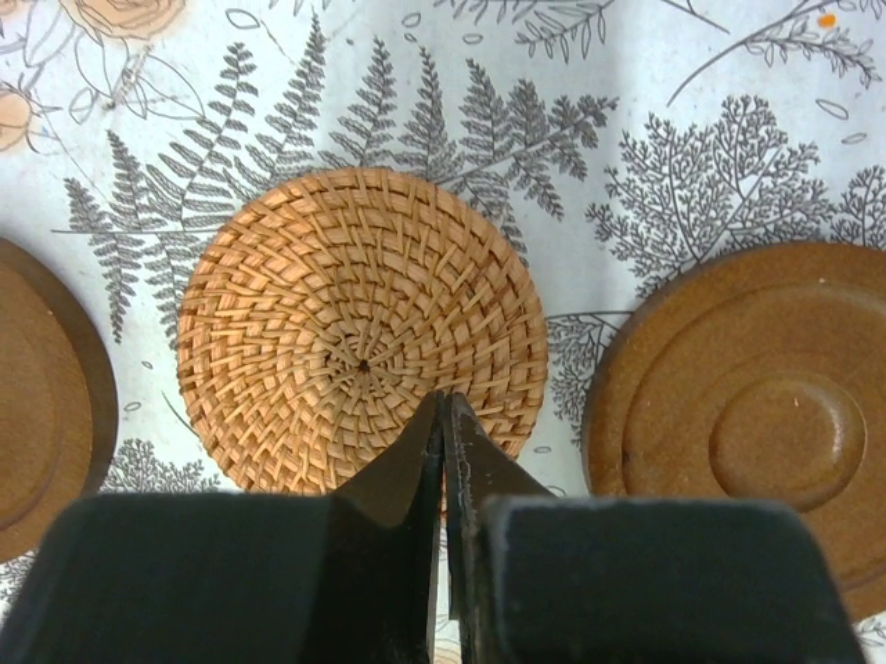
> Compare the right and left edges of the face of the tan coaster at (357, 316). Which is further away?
Left.
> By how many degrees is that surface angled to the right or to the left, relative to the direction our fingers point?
Left by 6 degrees.
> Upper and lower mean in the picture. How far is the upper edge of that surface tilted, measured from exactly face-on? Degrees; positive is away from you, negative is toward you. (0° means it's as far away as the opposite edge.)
-8
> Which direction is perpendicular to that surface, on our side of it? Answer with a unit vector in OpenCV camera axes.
(-0.10, 0.17, -0.98)
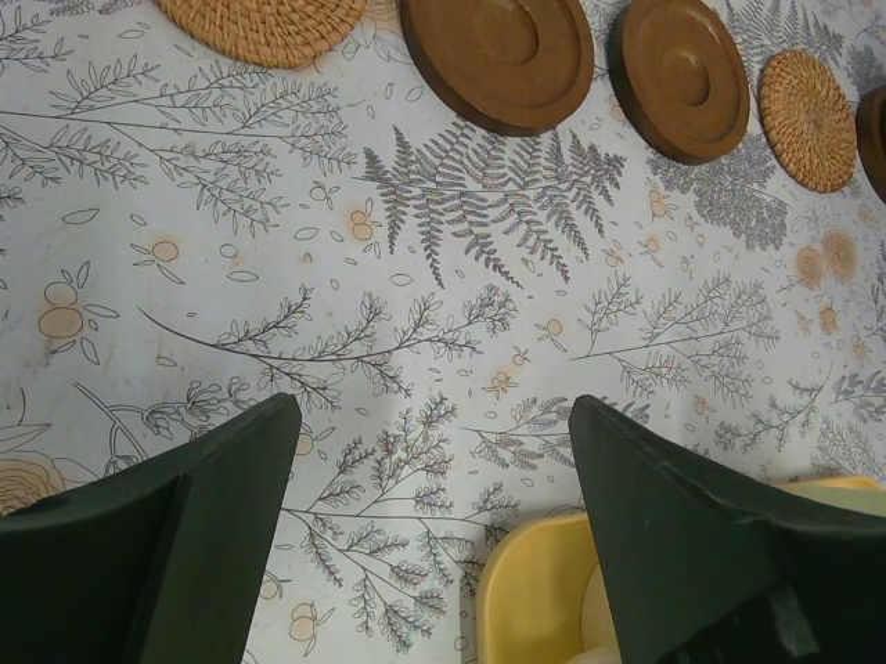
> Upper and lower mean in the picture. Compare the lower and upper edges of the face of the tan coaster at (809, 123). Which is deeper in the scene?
Upper.
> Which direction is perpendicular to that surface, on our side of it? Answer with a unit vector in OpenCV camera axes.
(0.40, -0.16, -0.90)
